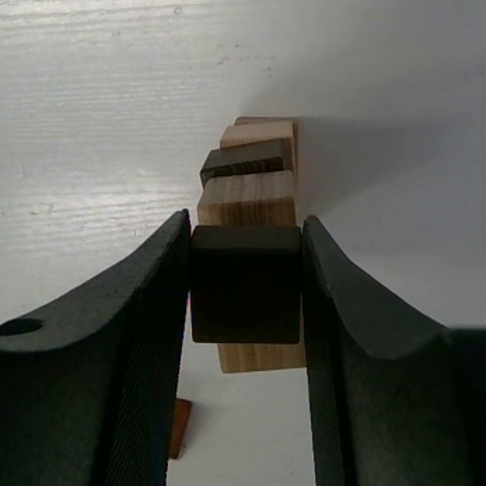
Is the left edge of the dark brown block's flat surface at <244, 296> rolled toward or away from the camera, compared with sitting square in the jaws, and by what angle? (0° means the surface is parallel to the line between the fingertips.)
away by 2 deg
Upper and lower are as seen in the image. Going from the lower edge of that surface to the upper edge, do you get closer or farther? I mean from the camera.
closer
